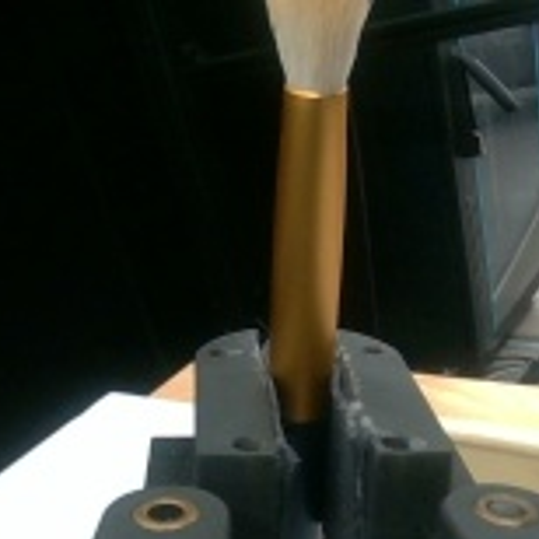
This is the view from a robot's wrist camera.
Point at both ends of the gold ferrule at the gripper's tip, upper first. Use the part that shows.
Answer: x=316, y=93 and x=299, y=421
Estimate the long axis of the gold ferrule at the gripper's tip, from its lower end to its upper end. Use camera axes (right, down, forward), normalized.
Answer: x=0.03, y=-0.98, z=-0.17
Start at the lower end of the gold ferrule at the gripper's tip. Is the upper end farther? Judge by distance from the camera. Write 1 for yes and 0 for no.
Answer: 0
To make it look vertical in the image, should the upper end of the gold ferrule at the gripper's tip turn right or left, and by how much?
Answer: Turn it 3 degrees left.
